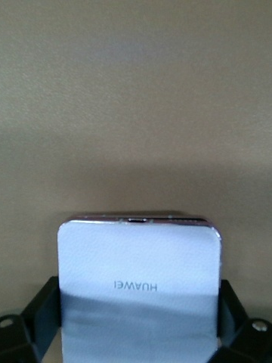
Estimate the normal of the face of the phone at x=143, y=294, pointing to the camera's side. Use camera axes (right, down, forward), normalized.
x=-0.17, y=0.06, z=-0.98
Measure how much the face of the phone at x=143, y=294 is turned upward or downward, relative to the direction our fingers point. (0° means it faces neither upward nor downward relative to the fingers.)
3 degrees upward
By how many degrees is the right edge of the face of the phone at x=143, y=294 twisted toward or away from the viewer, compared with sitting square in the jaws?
5 degrees toward the viewer
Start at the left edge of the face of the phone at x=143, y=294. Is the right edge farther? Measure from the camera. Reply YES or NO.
NO
